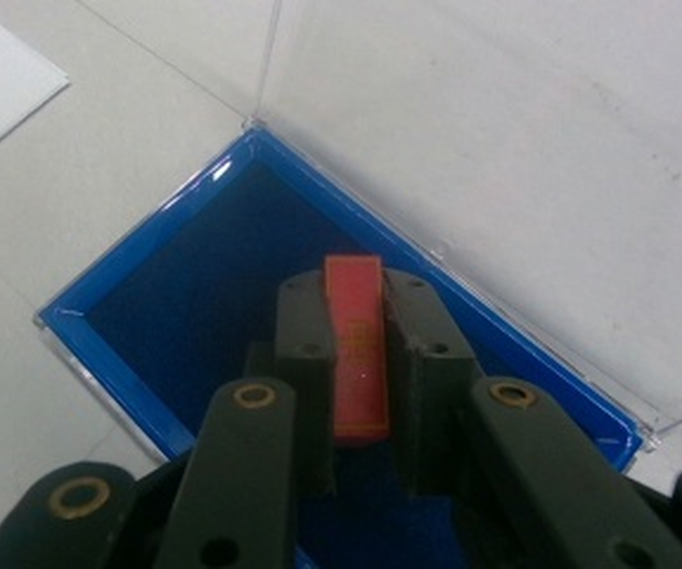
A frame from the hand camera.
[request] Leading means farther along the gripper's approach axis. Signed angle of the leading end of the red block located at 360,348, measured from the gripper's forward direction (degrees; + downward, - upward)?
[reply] -46
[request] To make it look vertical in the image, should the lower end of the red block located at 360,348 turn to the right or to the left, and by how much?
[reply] turn it 3° to the left
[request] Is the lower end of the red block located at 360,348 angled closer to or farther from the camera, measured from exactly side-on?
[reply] closer to the camera
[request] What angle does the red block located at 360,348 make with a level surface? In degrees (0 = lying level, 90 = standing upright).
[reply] 7°
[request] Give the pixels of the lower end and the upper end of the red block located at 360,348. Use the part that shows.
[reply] 364,444 and 355,256
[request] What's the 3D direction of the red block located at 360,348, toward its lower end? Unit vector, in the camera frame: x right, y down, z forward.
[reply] x=0.03, y=0.90, z=-0.45
